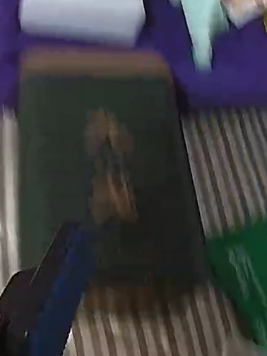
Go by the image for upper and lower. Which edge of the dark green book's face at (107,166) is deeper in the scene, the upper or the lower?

upper

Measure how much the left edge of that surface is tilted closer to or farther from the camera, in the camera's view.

closer by 7°

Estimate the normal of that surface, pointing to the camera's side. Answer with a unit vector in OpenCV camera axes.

[0.16, -0.43, -0.89]

